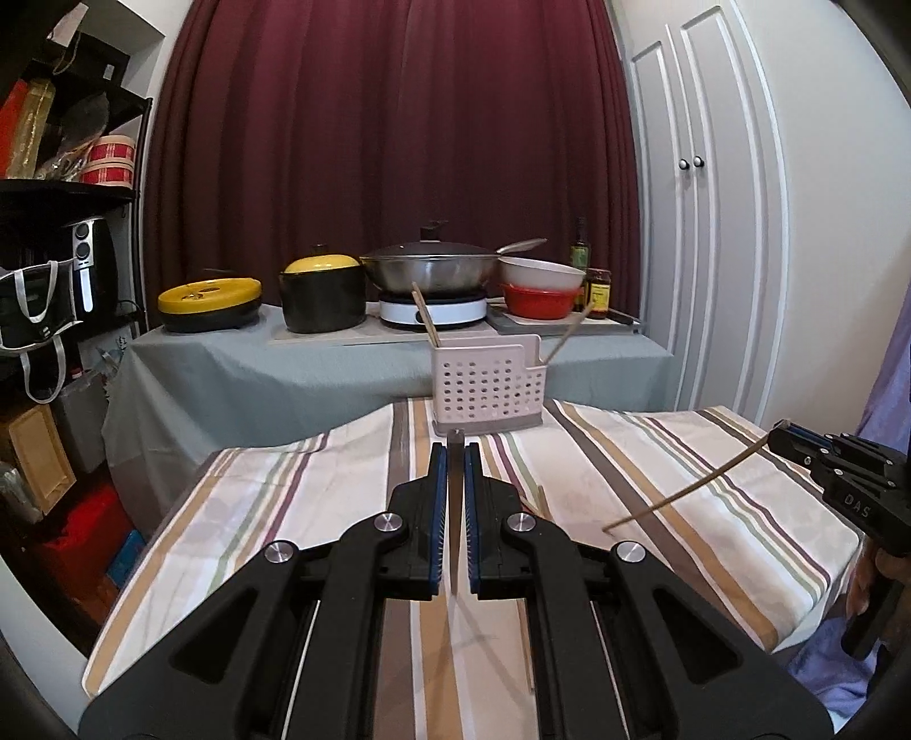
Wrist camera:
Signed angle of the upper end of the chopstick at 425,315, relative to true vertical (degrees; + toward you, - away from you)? 9
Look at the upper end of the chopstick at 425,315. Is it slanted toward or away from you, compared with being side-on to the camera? Toward
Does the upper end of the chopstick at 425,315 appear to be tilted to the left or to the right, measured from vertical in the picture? Left
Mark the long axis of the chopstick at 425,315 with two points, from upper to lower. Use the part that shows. 412,282 and 438,348
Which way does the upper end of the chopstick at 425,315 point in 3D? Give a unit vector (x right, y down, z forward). [-0.33, -0.82, -0.46]
